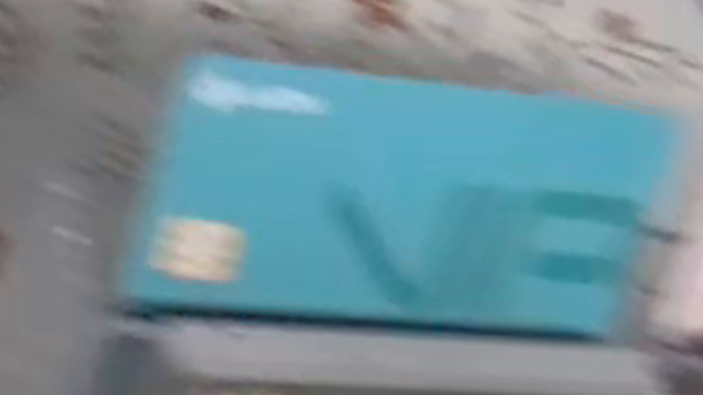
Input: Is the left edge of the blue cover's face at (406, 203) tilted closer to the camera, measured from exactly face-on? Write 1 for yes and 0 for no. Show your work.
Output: Normal (right, down, forward): x=0.52, y=0.33, z=-0.79
Result: 1
